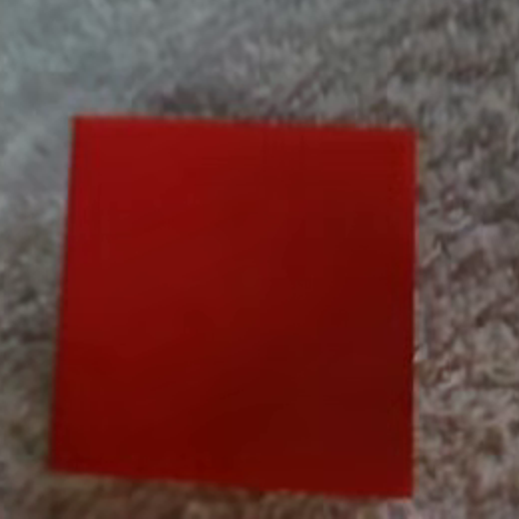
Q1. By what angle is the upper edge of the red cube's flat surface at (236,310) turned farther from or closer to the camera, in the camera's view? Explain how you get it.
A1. Normal (right, down, forward): (-0.03, -0.05, -1.00)
Result: 0 deg

